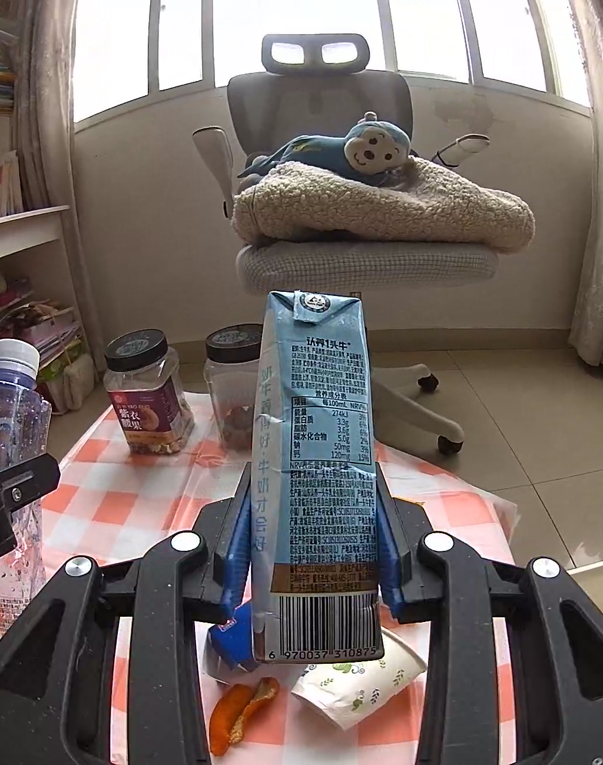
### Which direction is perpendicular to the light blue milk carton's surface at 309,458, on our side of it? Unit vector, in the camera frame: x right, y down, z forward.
(0.07, -0.43, -0.90)

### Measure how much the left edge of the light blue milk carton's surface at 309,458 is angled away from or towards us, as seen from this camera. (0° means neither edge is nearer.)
Towards by 5°

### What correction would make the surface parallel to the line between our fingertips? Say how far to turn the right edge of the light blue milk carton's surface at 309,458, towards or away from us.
Turn it towards us by 5°

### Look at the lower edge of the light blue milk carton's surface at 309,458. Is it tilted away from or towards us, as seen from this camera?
Towards

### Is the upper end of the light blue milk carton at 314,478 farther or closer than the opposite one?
Farther

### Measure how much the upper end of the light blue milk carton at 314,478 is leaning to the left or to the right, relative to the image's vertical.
Left by 2°

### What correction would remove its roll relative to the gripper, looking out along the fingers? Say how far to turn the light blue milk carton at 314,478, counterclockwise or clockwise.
Turn it CW by 3°

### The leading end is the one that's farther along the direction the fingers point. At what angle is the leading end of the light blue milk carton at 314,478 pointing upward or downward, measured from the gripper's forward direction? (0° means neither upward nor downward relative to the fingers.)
Up by 50°

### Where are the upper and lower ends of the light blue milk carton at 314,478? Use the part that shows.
306,290 and 322,663

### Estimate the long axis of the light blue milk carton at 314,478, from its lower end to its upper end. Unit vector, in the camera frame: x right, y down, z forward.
(-0.03, -0.90, 0.43)

